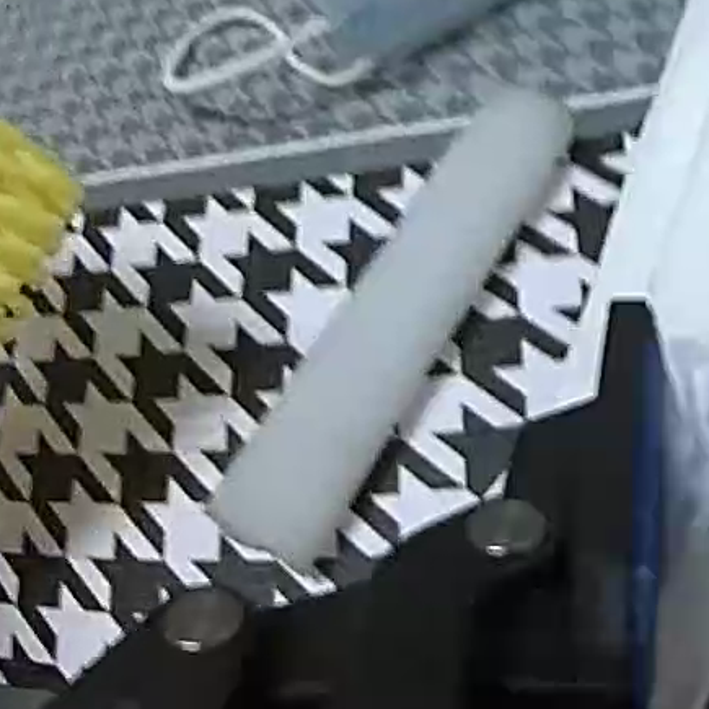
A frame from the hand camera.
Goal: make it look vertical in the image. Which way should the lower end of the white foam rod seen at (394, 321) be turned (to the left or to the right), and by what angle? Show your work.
Ends: lower (251, 553); upper (544, 90)
Result: Turn it 32 degrees right
